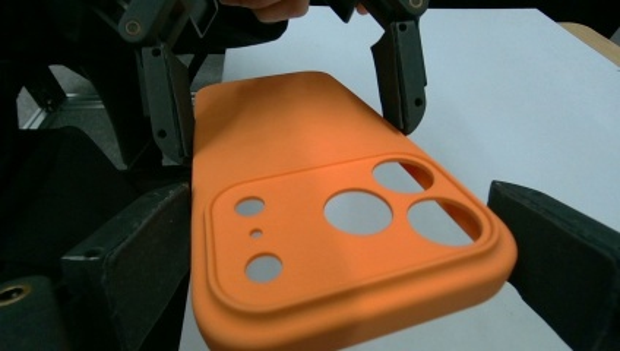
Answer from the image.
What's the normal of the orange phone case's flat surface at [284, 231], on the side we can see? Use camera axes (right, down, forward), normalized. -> [-0.04, -0.81, -0.58]
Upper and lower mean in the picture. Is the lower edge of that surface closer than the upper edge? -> yes
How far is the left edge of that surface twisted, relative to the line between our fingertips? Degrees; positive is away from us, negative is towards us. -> 3
